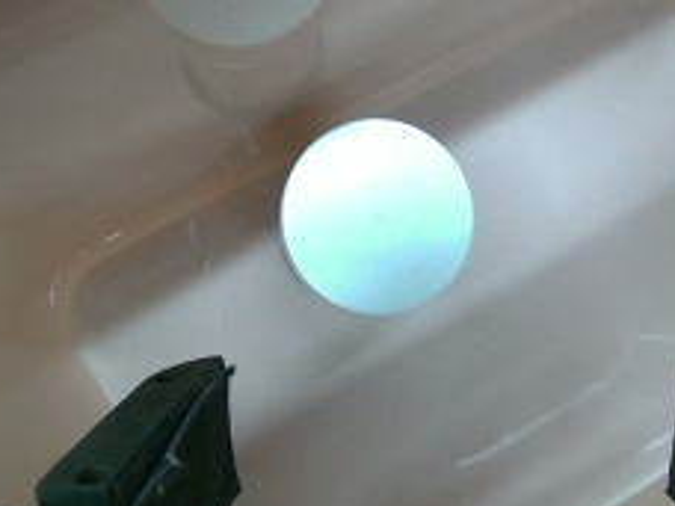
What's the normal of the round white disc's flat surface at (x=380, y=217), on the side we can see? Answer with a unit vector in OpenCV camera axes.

[0.10, -0.09, -0.99]

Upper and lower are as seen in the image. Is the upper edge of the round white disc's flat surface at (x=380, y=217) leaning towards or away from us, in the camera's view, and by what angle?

away from us by 8 degrees

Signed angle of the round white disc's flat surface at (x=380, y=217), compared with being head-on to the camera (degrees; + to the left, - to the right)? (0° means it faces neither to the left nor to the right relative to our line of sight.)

-10

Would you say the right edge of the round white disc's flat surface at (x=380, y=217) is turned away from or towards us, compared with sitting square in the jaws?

away from us

